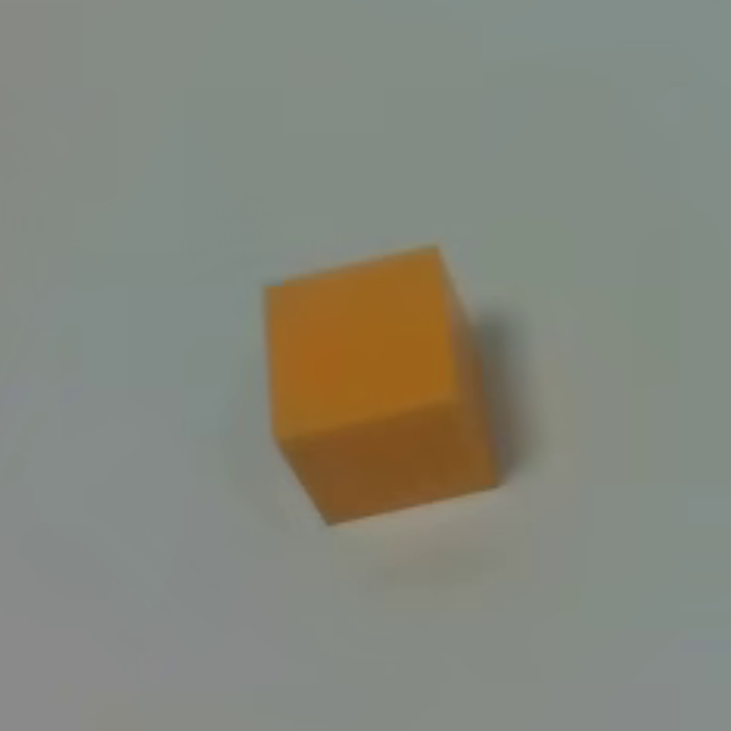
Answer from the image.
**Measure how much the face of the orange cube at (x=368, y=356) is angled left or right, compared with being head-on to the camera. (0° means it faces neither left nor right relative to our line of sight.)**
left by 18°

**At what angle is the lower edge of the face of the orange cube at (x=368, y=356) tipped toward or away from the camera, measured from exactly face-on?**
toward by 35°

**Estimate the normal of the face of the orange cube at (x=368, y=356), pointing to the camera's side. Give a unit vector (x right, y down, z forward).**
(-0.26, -0.55, -0.80)

